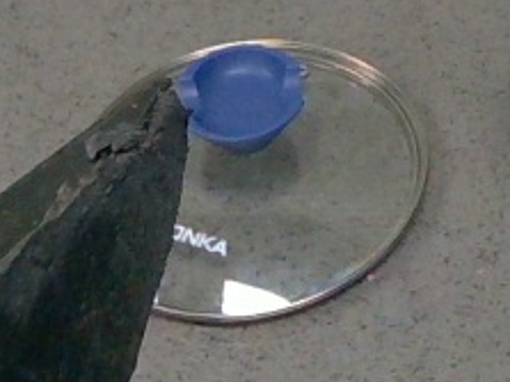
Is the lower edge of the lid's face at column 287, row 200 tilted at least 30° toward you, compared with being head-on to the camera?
Yes.

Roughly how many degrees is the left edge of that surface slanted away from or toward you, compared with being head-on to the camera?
Away by 5°.

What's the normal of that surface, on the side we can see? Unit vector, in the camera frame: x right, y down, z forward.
x=-0.09, y=-0.67, z=-0.74

